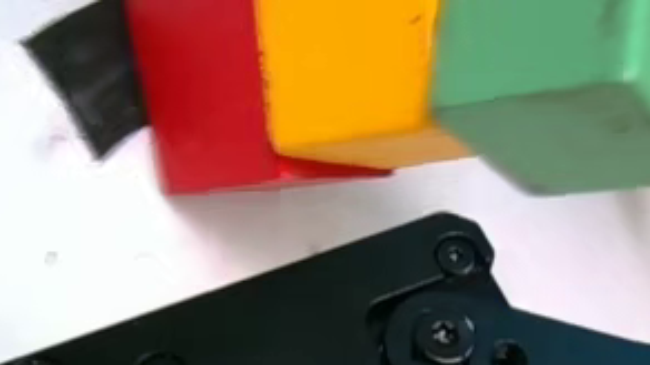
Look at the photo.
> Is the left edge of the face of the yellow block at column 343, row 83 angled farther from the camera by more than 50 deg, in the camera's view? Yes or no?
no
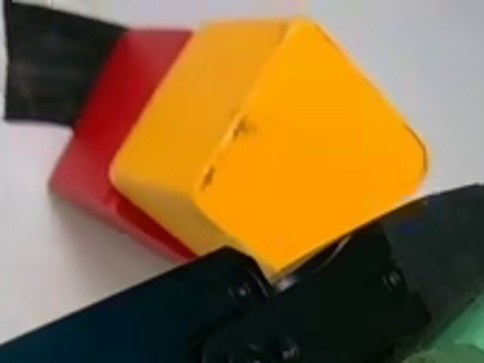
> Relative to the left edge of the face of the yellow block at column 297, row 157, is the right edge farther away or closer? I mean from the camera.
farther away
